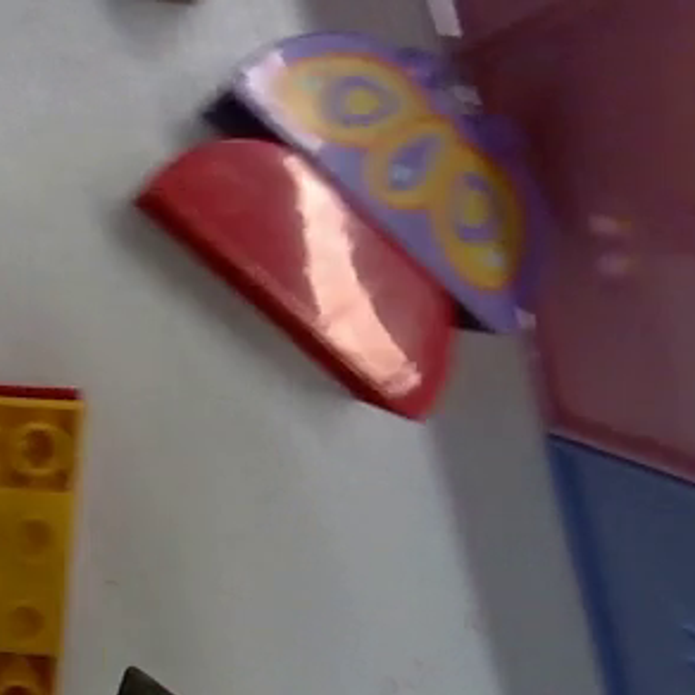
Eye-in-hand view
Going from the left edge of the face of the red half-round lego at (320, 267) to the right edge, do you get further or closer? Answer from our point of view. Further.
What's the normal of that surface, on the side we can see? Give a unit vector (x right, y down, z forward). [0.27, 0.09, -0.96]
